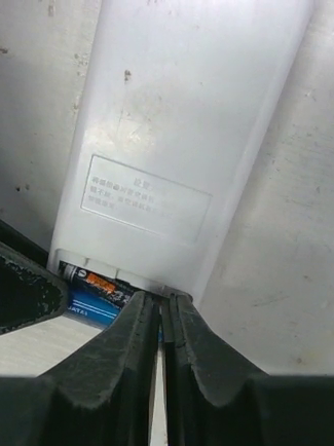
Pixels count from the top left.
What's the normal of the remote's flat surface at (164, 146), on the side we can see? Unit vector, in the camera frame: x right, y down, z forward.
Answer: [-0.20, 0.31, -0.93]
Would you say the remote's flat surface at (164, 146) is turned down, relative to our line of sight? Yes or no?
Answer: yes
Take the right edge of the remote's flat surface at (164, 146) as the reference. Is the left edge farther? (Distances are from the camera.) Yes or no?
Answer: yes
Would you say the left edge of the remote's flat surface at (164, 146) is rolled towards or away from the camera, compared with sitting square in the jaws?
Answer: away from the camera
